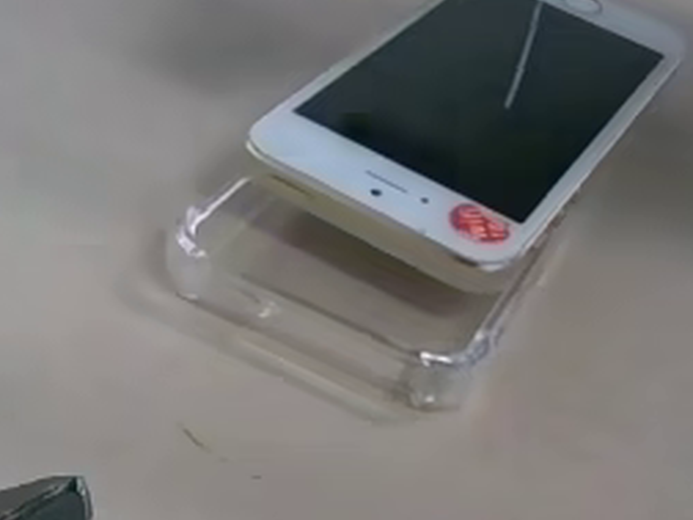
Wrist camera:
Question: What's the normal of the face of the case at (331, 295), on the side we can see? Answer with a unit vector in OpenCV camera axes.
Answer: (0.17, -0.78, -0.60)

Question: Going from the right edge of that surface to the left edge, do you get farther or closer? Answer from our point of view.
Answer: closer

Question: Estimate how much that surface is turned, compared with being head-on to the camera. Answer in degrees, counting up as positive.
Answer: 50

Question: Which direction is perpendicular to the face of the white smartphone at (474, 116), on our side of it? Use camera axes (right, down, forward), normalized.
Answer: (0.18, -0.76, -0.63)

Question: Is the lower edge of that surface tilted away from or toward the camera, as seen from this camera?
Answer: toward

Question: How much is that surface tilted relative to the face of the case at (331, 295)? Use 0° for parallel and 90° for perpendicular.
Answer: 2°

